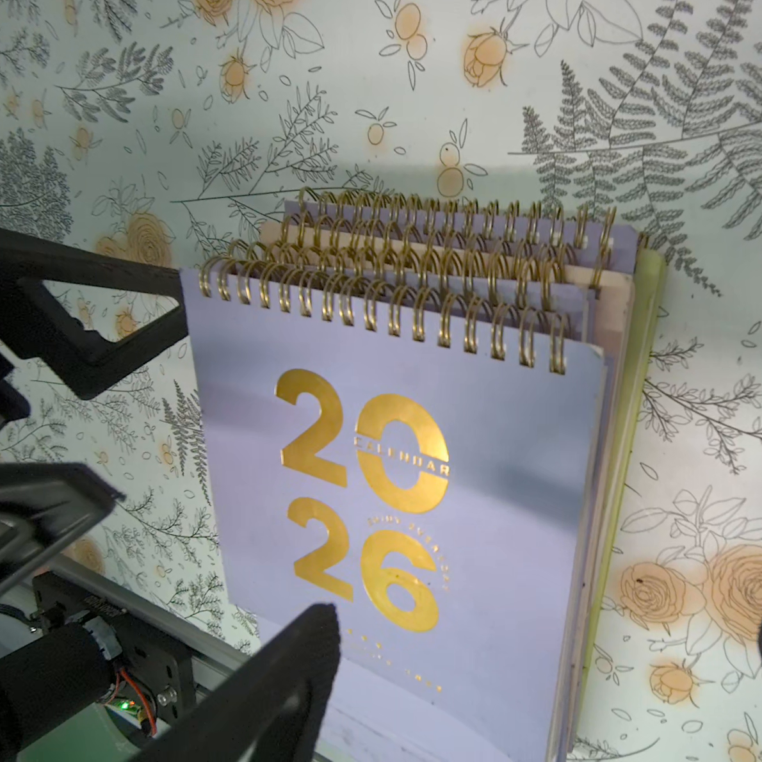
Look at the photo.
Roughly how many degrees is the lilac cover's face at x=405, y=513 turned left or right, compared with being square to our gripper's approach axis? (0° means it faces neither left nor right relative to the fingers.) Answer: 21 deg left
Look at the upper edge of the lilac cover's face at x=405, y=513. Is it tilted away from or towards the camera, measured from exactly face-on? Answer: Towards
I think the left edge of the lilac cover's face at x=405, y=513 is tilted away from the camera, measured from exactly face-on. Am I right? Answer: Yep
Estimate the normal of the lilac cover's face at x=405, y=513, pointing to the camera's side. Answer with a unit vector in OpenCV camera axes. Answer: (-0.66, 0.24, -0.71)
